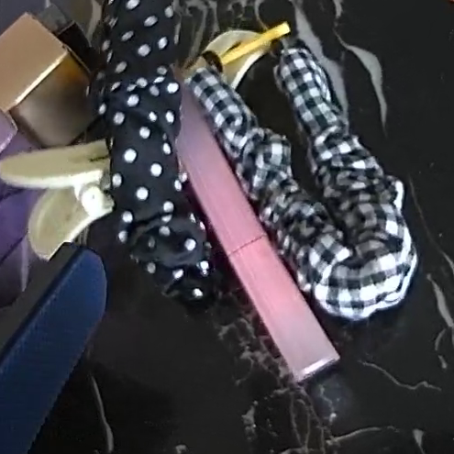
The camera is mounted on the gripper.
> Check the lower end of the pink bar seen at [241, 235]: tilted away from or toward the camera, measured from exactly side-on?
Toward.
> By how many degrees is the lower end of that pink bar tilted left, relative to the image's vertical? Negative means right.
-28
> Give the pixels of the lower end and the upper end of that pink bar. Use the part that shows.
[319, 372] and [170, 94]
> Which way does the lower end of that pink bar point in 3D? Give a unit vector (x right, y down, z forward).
(0.43, 0.84, -0.33)
